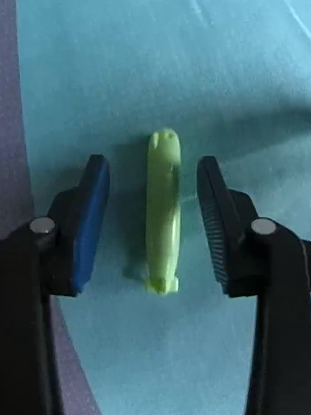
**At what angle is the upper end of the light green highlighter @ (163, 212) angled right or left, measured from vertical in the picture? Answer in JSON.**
{"direction": "right", "degrees": 1}

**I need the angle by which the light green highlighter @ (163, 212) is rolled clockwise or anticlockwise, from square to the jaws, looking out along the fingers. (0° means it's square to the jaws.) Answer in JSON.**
{"direction": "clockwise", "degrees": 2}

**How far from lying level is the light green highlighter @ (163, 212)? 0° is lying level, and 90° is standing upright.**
0°.

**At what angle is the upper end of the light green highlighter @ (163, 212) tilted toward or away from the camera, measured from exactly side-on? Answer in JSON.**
{"direction": "away", "degrees": 4}

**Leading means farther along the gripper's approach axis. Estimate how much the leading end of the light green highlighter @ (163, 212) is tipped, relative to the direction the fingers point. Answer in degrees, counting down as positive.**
-48

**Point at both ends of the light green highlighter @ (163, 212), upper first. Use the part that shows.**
(164, 128) and (161, 294)

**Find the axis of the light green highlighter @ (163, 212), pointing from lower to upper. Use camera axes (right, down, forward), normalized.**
x=0.02, y=-1.00, z=0.07

